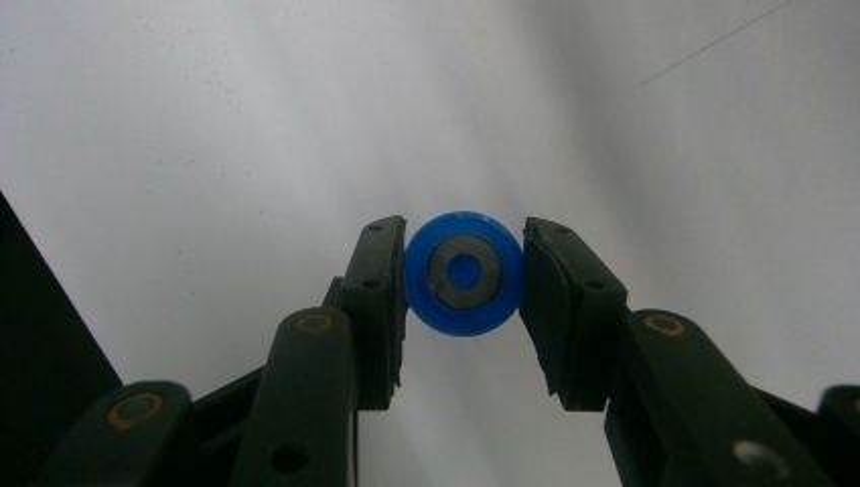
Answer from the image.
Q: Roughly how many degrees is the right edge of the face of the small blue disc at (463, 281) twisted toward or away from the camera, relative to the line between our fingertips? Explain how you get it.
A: Normal (right, down, forward): [-0.01, 0.06, -1.00]
Line between the fingertips: [1.00, 0.01, 0.01]
Result: 1° toward the camera
